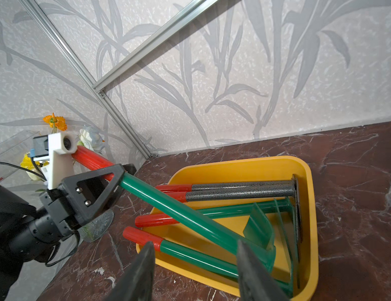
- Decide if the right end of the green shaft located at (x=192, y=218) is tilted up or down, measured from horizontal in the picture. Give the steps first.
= Ends: right (x=274, y=262); left (x=120, y=180)
Result: down
